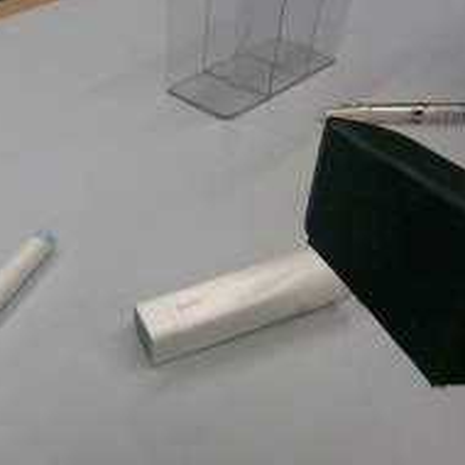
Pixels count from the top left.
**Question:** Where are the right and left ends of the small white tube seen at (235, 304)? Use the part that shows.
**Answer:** (336, 269) and (140, 337)

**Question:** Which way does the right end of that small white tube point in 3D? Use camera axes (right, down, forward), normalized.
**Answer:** x=0.88, y=-0.30, z=0.37

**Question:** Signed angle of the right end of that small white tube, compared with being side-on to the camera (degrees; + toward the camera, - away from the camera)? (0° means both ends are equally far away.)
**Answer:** -20

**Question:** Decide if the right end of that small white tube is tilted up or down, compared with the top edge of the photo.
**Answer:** up

